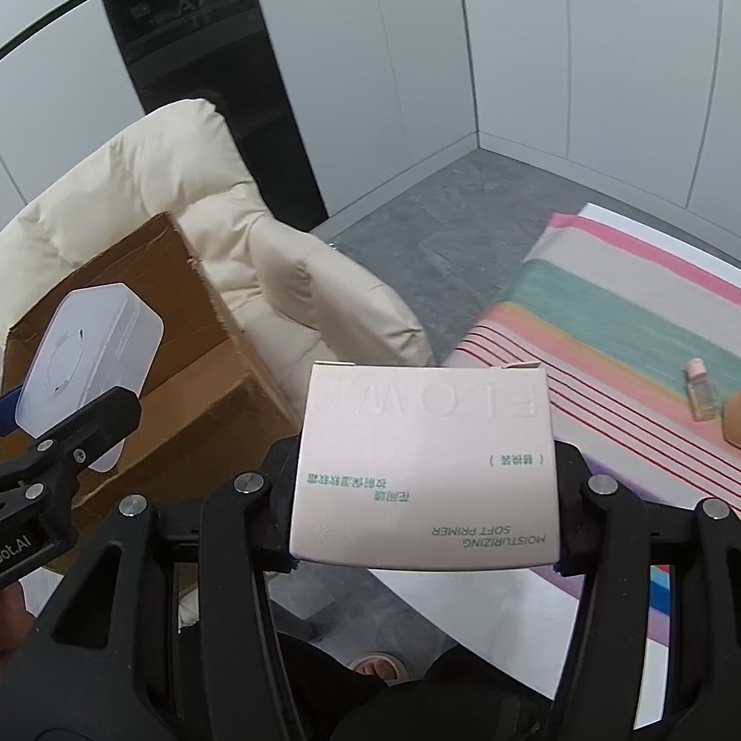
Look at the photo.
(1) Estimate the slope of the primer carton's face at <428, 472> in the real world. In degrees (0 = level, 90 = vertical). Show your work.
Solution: Normal (right, down, forward): [-0.14, -0.40, -0.90]
Up: [-0.25, -0.54, -0.81]
Result: 11°
